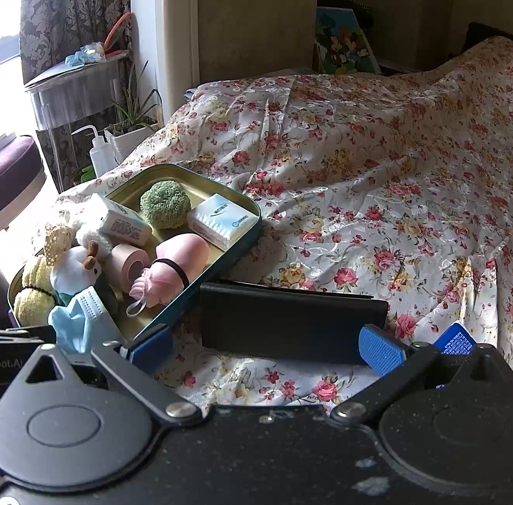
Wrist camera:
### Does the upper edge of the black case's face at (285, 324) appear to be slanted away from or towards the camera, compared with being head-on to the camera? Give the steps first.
Normal (right, down, forward): [-0.16, 0.20, -0.97]
Result: Towards

